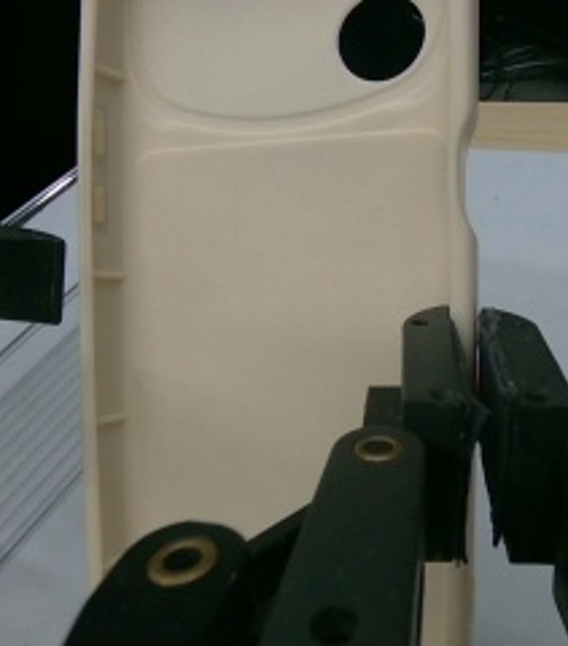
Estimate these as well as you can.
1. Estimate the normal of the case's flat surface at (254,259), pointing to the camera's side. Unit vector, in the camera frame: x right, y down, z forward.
x=-0.43, y=-0.01, z=-0.90
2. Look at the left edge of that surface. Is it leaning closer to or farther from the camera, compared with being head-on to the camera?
Farther.
